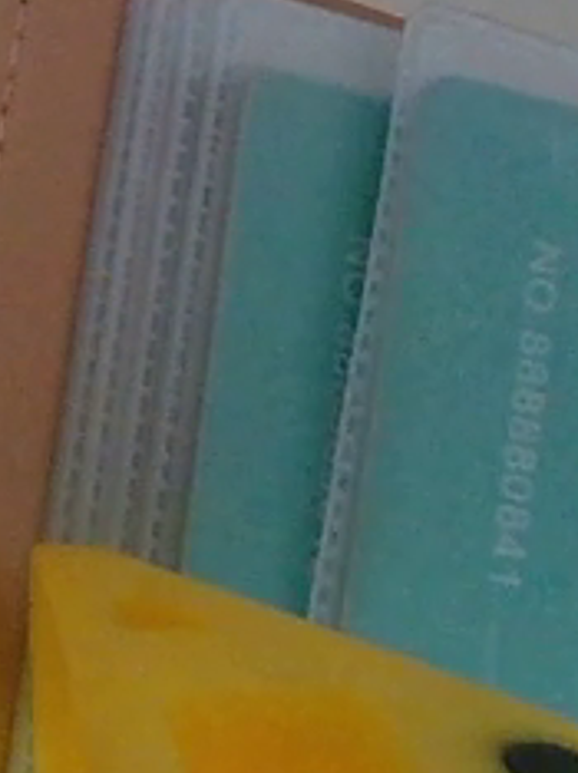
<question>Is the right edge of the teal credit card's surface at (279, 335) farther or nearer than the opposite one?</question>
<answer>Farther</answer>
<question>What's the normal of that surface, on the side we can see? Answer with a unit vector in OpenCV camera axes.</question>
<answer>[0.51, 0.05, -0.86]</answer>
